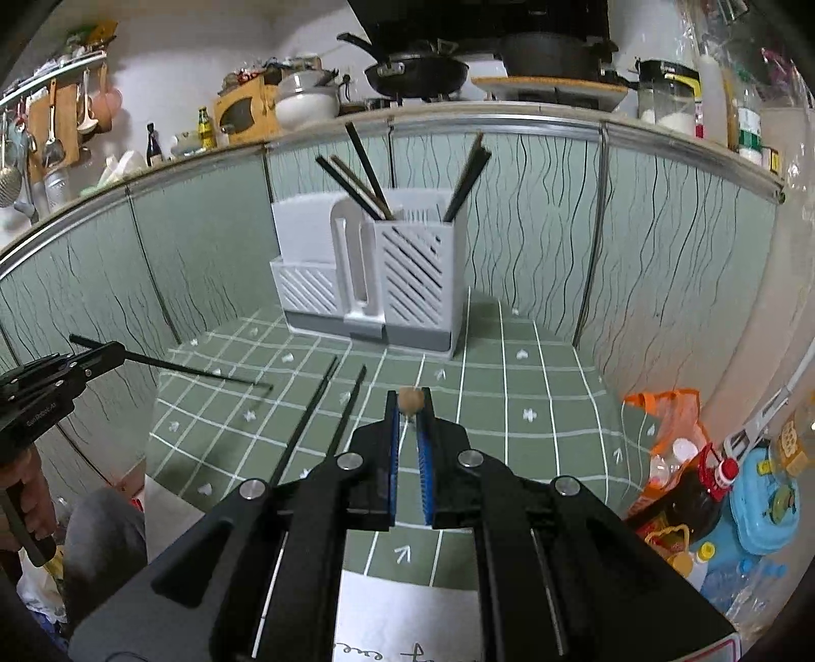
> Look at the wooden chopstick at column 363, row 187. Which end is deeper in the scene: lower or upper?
lower
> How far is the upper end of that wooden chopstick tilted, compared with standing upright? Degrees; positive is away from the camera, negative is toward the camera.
-7
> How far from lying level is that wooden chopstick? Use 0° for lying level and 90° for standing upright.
53 deg
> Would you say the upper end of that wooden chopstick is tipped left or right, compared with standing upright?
left
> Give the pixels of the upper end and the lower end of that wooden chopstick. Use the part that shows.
column 331, row 156 and column 394, row 219
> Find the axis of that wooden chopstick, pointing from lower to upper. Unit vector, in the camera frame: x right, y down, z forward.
[-0.62, -0.52, -0.59]
